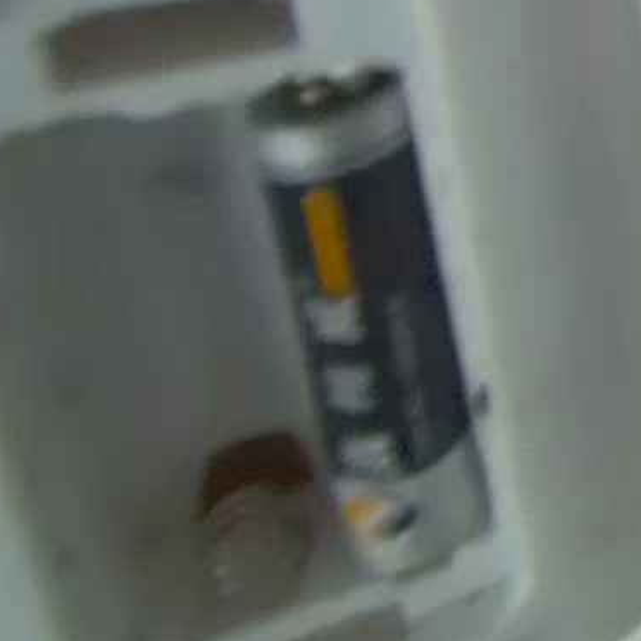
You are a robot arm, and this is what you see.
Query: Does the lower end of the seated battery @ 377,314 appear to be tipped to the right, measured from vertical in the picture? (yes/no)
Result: Yes
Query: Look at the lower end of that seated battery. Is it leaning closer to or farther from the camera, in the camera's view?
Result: Farther
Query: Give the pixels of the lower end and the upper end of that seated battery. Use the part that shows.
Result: 432,574 and 324,68
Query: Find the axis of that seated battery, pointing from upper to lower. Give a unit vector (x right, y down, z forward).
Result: (0.25, 0.74, 0.62)
